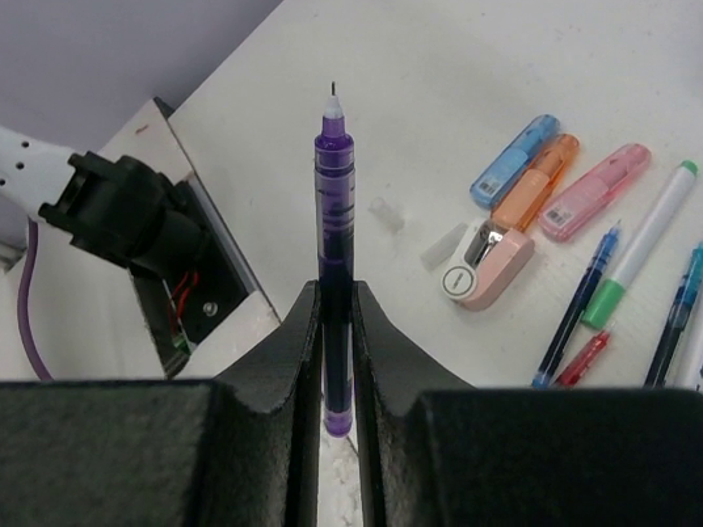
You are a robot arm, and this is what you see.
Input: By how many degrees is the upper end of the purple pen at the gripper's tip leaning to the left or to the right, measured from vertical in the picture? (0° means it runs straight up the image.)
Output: Left by 1°
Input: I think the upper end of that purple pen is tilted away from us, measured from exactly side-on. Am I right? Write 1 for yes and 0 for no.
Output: 0
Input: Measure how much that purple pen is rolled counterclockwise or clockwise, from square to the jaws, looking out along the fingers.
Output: 0°
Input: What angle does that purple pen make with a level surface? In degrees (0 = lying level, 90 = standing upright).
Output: 49°
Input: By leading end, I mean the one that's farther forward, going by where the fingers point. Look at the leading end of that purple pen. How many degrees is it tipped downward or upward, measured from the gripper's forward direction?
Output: Up by 70°
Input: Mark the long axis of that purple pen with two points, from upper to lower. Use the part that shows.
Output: 334,84 and 337,436
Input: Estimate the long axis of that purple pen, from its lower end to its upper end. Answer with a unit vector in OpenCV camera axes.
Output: x=0.01, y=-0.82, z=-0.57
